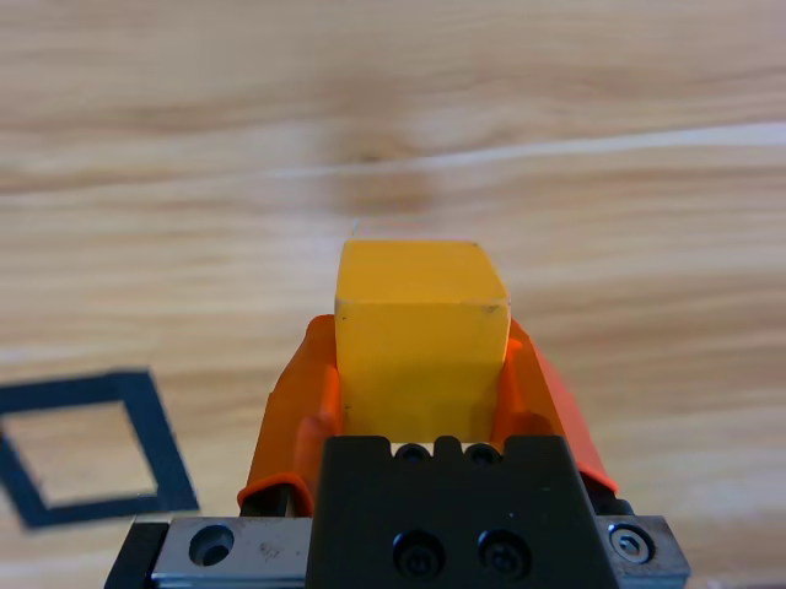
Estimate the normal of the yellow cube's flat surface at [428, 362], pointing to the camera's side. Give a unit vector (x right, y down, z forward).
x=0.02, y=0.40, z=-0.92
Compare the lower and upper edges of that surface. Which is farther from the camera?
lower
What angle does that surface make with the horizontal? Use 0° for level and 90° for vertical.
4 deg
